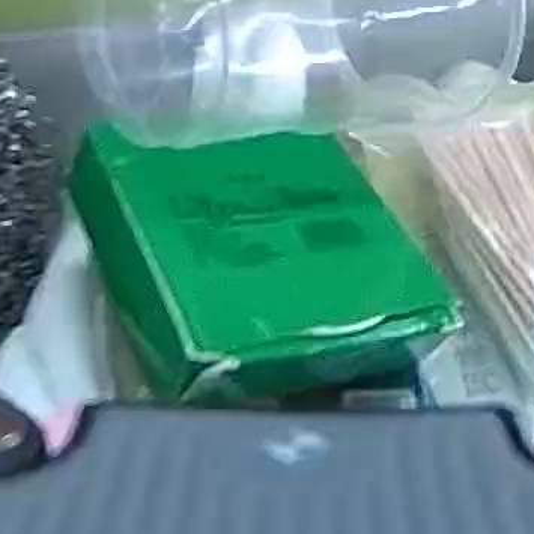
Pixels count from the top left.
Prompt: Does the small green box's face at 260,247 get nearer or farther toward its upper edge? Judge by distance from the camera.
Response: Farther

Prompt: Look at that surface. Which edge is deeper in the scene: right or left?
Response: The right edge

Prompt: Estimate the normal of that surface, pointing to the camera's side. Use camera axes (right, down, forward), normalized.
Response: x=0.23, y=-0.62, z=-0.75

